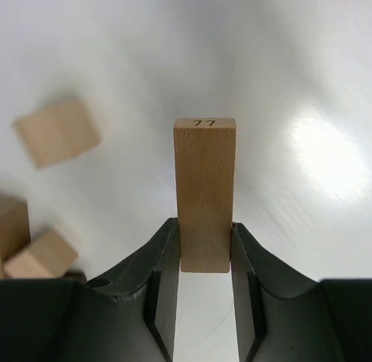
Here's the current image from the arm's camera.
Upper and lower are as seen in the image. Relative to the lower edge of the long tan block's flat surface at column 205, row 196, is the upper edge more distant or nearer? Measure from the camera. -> Nearer
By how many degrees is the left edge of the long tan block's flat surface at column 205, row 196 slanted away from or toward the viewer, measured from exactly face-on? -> 4° away from the viewer
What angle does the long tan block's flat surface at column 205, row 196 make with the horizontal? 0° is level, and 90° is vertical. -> 7°
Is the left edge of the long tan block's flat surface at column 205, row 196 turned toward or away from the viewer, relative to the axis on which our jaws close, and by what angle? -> 3° away from the viewer
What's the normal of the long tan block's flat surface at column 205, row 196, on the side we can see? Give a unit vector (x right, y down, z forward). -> (-0.12, 0.45, -0.89)
